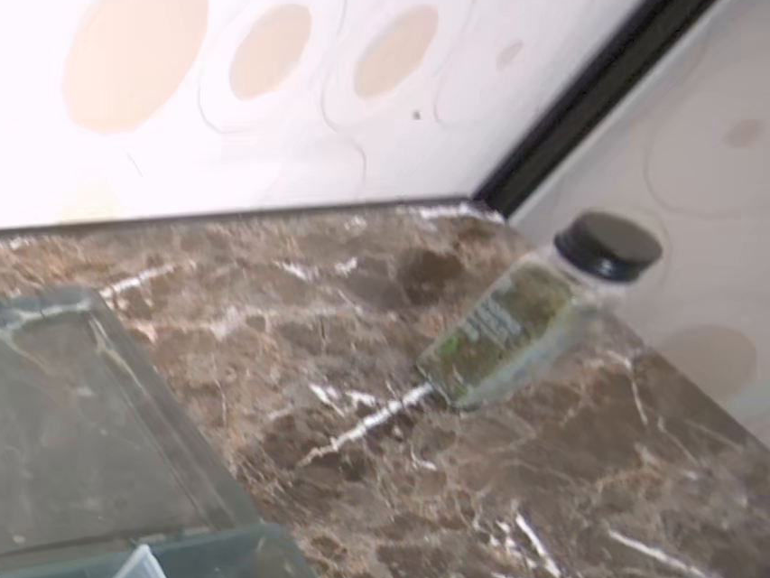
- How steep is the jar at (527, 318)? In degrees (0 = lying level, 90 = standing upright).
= 87°
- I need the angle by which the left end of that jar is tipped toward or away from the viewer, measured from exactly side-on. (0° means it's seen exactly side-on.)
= Away from the viewer by 21°
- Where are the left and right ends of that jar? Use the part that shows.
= (442, 399) and (631, 221)
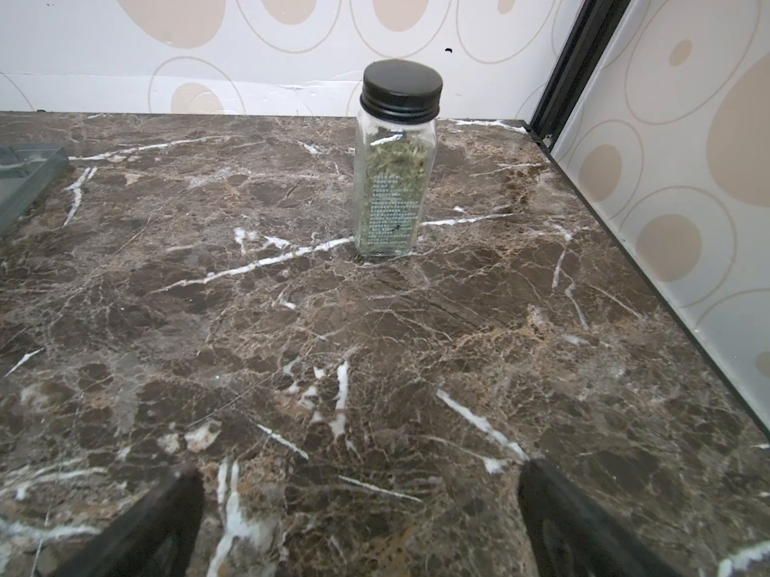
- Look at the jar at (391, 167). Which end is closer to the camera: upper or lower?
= The upper end
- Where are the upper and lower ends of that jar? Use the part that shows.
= (405, 60) and (380, 258)
